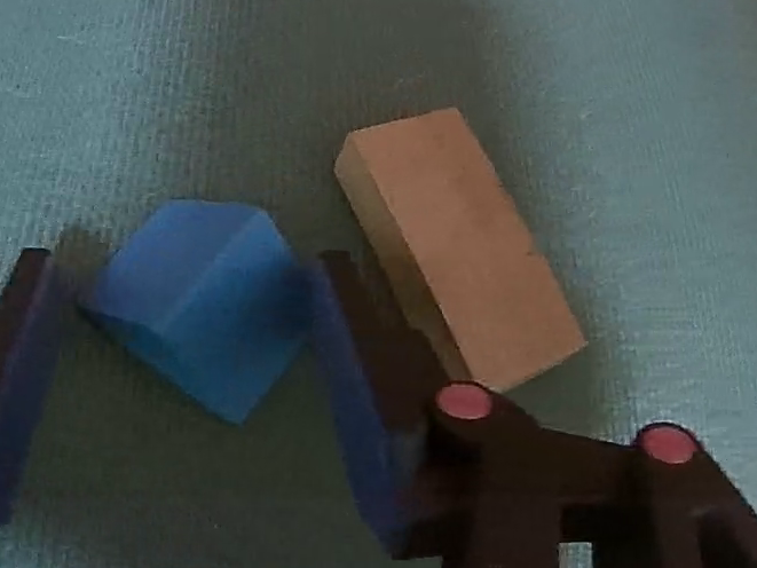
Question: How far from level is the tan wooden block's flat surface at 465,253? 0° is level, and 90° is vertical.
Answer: 2°

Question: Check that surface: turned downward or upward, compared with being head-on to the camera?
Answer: Upward

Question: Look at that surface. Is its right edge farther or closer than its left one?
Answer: Farther

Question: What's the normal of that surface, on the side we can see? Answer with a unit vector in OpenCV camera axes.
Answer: x=0.30, y=-0.37, z=-0.88

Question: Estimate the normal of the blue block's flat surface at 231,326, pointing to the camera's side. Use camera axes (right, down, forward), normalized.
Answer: x=0.67, y=0.17, z=-0.72

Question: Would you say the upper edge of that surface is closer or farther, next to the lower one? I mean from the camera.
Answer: Closer

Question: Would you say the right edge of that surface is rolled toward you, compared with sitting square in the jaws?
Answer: Nope

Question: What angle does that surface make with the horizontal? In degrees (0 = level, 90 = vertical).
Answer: 40°

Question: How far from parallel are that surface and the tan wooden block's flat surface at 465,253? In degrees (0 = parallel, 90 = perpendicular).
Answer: 40°

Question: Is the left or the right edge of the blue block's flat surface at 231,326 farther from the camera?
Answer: The right edge

